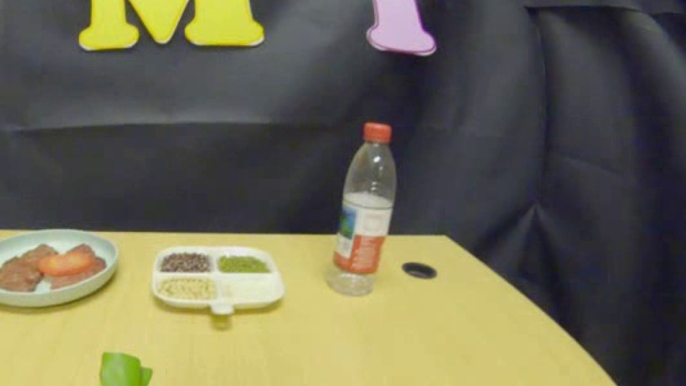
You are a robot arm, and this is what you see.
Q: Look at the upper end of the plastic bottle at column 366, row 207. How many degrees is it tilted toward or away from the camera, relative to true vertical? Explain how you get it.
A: Ends: upper column 375, row 121; lower column 349, row 292
Axis, lower to upper (right, down, forward): x=0.13, y=-0.98, z=-0.14
Up: x=0.11, y=-0.96, z=-0.25
Result: Away by 7°.
